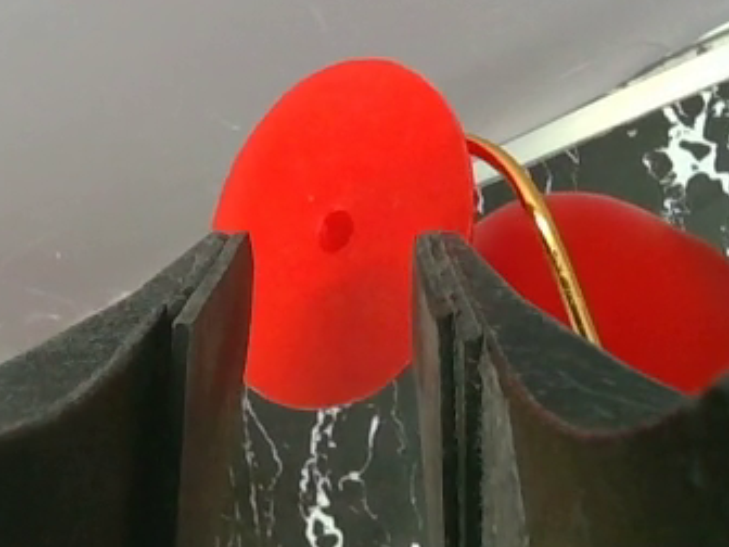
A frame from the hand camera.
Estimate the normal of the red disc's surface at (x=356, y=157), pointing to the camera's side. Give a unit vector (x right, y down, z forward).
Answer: x=-0.58, y=-0.12, z=-0.81
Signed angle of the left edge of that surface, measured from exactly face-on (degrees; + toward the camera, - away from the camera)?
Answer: -37
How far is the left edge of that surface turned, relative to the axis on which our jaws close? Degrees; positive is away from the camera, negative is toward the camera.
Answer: 36
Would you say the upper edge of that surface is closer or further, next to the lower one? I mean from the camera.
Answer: Further.
